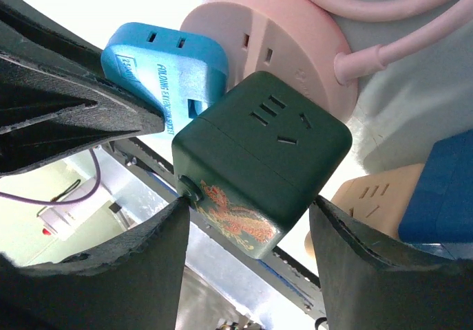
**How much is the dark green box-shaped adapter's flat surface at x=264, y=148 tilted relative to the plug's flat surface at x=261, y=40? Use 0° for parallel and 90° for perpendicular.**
76 degrees

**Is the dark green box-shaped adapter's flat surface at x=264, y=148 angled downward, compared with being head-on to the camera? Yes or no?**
no

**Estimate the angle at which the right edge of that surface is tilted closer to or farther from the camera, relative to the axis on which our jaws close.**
9 degrees farther

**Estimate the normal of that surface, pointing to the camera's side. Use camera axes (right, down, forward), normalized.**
x=0.10, y=-0.44, z=-0.89

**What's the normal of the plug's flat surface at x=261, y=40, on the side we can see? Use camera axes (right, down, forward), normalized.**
x=-0.63, y=0.50, z=-0.59

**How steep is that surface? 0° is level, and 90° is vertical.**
11 degrees

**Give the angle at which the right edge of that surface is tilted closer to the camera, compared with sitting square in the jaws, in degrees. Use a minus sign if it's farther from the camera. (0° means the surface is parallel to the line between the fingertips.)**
37

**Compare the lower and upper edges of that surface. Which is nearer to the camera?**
upper

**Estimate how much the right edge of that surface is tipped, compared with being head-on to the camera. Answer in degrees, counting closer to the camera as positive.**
36

